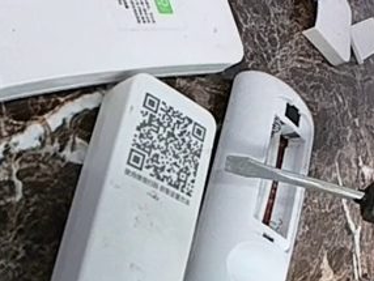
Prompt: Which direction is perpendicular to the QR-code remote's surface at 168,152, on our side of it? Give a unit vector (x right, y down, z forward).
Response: [0.65, -0.22, -0.73]

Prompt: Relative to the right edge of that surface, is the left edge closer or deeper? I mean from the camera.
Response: Closer

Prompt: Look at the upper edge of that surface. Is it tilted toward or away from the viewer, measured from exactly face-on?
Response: Away

